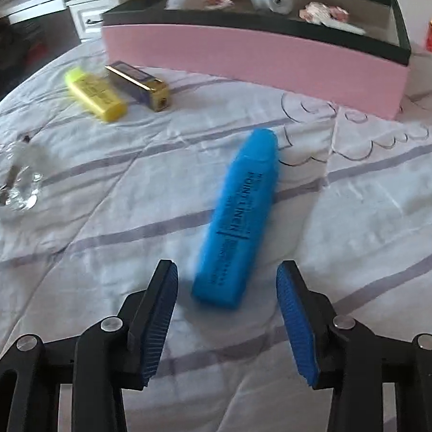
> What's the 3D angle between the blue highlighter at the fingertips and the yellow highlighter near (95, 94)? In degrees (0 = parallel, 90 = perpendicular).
61°.
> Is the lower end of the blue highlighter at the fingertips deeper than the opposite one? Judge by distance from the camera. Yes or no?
No.
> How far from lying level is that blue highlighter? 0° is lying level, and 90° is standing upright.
4°.
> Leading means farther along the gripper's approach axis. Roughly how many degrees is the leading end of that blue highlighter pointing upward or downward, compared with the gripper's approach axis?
42° up.
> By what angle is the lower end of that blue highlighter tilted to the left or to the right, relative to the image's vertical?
17° left.
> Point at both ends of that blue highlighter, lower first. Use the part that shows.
(213, 305) and (266, 129)
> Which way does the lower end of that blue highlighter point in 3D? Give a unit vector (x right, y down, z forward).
(-0.29, 0.83, -0.47)
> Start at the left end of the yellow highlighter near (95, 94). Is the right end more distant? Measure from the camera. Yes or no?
No.
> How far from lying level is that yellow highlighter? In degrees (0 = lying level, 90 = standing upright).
4°.
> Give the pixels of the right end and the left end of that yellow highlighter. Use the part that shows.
(122, 117) and (68, 71)
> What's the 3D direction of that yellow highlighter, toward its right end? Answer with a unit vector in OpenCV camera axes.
(0.69, 0.61, -0.40)
